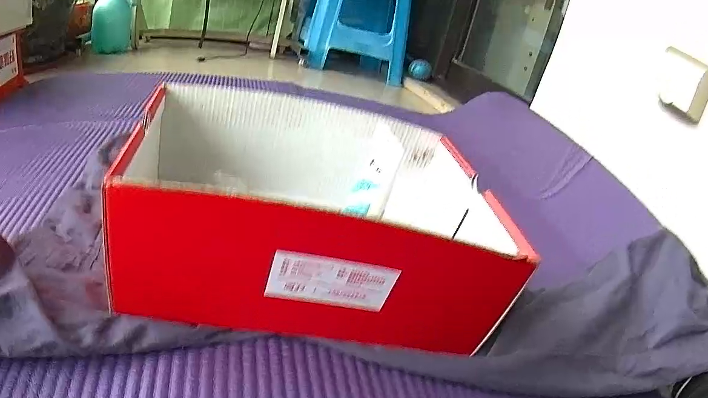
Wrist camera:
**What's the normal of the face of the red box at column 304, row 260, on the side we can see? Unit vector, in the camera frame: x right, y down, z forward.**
[0.16, 0.54, -0.83]

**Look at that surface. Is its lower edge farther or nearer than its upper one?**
farther

